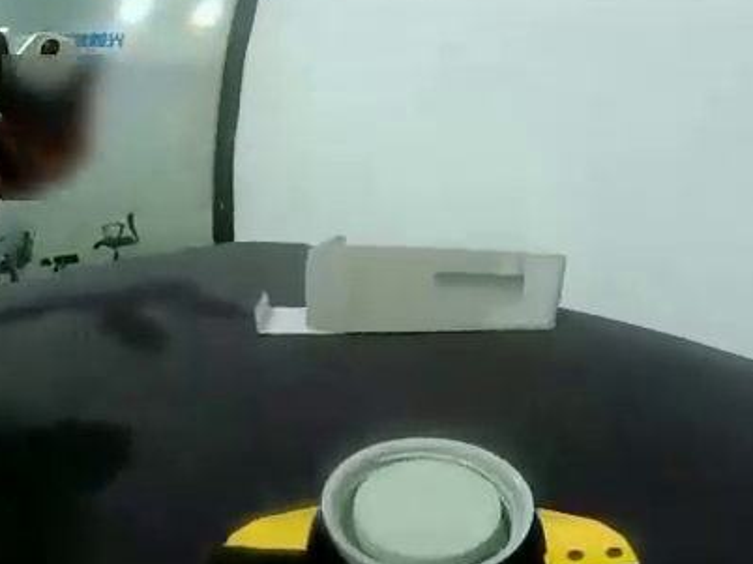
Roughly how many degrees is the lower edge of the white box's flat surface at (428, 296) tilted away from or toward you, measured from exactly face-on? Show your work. Normal (right, down, forward): x=0.13, y=0.26, z=-0.96
Result: 18° away from me.
